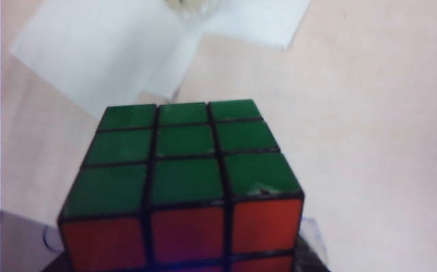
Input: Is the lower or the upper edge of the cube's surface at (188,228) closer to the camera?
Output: Upper
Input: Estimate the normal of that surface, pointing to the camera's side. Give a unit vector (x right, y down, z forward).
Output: [0.14, 0.47, -0.87]
